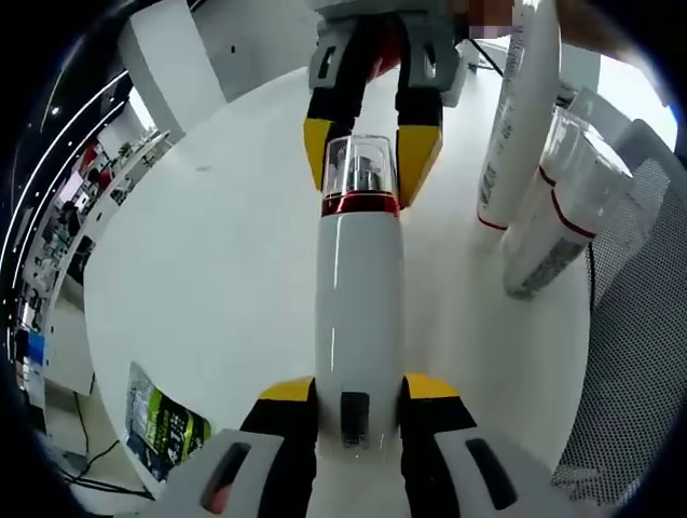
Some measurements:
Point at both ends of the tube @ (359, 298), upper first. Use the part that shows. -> (366, 136) and (350, 459)
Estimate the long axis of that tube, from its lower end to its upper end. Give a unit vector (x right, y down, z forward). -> x=0.06, y=-0.96, z=0.26
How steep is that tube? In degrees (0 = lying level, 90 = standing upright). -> 17 degrees
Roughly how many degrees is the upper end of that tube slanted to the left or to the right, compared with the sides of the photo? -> right by 3 degrees
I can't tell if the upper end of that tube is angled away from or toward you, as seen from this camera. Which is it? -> away
